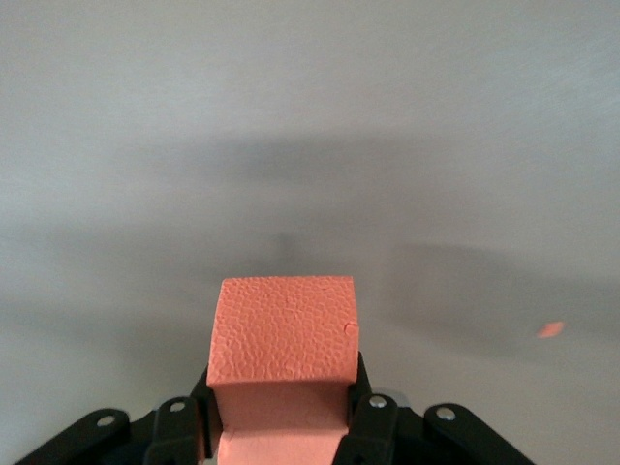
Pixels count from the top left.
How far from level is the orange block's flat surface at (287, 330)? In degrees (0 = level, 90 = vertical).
63°
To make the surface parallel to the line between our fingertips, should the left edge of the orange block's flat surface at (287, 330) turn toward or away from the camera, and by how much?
0°
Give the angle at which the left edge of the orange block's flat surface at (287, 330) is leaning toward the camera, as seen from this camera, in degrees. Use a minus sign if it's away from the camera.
-3
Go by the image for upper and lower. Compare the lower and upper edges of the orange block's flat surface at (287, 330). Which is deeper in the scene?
Upper
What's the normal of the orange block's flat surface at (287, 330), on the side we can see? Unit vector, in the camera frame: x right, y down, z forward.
[-0.01, -0.72, -0.69]
